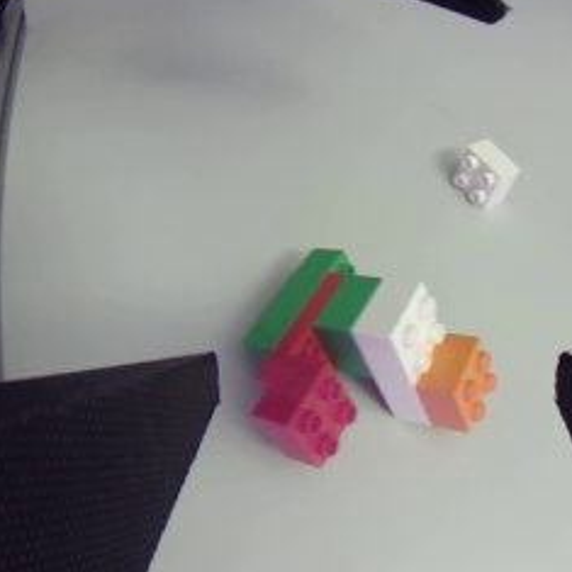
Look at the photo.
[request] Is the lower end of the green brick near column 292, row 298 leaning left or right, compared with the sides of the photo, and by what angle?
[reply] Left by 38 deg.
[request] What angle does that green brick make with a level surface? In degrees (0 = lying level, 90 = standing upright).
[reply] 4 deg.
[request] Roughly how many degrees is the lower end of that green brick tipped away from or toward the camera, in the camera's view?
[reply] Toward by 27 deg.
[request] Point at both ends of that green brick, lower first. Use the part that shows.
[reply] column 251, row 352 and column 333, row 244
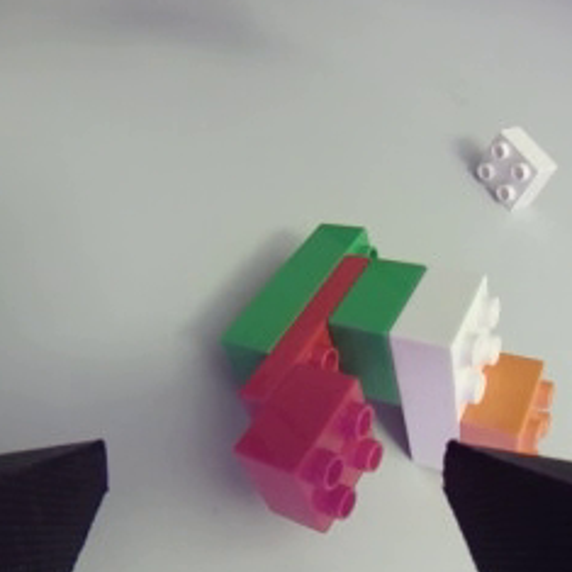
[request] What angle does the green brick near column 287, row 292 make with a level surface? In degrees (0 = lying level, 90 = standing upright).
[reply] 5 deg.
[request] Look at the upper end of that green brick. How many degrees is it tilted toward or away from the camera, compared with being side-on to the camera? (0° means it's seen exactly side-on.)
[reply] Away by 31 deg.
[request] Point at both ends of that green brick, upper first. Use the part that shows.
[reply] column 350, row 218 and column 224, row 367
